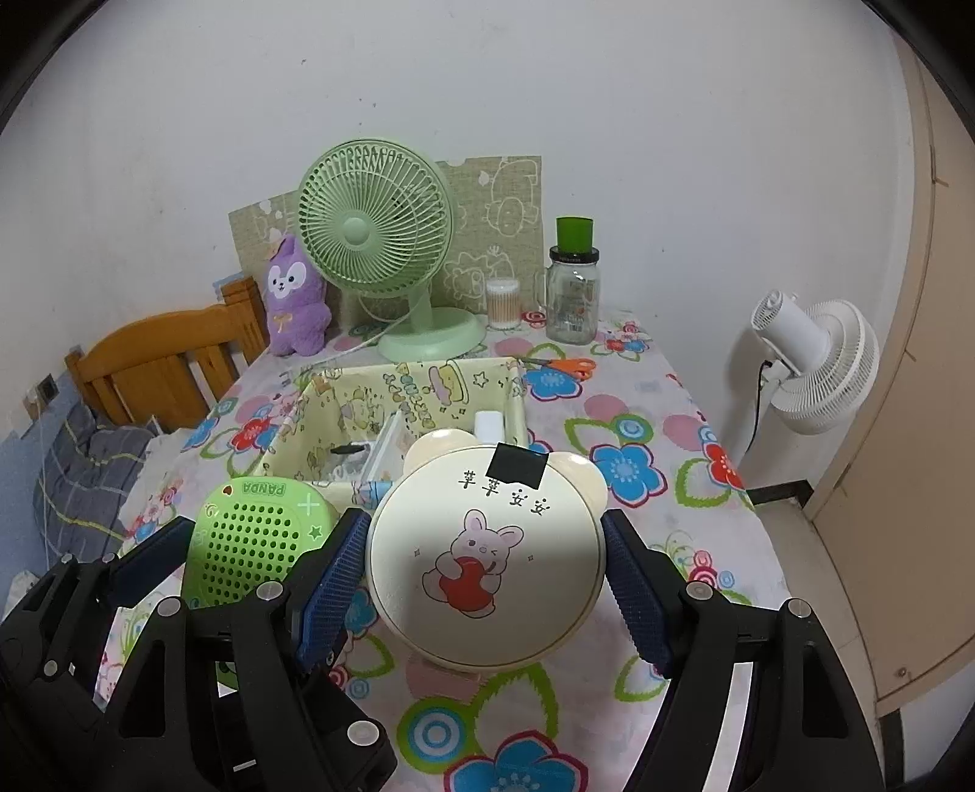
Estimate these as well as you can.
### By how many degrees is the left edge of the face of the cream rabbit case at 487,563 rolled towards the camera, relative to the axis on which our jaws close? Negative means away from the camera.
-5

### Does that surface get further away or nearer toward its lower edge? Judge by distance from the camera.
nearer

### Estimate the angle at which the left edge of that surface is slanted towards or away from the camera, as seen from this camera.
away by 4 degrees

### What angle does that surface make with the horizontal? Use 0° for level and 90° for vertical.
19 degrees

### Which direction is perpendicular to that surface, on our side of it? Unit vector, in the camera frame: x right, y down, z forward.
x=-0.07, y=-0.58, z=-0.81

